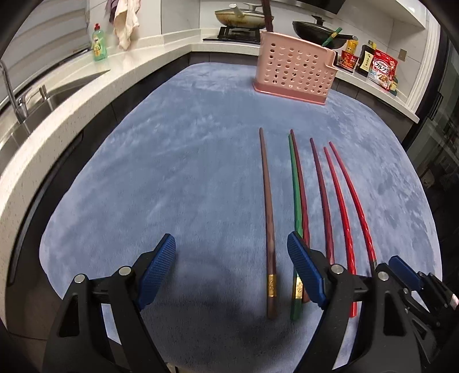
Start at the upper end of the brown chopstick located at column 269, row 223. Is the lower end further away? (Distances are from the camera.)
no

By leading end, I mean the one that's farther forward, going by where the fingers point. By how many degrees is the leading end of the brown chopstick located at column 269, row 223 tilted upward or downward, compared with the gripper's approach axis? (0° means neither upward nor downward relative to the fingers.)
38 deg up

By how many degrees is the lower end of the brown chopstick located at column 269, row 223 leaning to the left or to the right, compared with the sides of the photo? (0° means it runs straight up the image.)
3 deg right

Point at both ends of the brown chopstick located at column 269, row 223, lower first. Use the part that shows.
column 270, row 319 and column 260, row 127

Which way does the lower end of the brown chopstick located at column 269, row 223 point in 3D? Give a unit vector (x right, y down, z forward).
x=-0.06, y=0.80, z=-0.60

